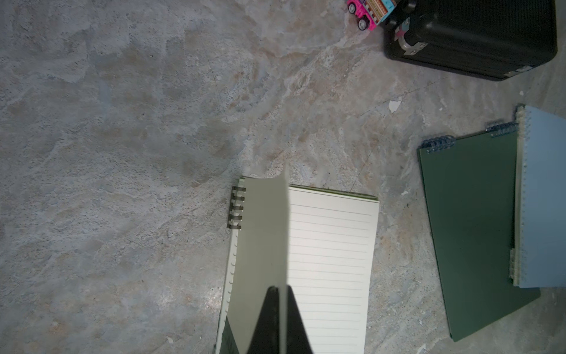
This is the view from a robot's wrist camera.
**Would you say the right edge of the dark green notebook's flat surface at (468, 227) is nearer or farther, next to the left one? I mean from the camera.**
farther

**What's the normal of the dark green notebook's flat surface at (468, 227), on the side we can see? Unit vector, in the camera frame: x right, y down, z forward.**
x=0.21, y=-0.02, z=-0.98

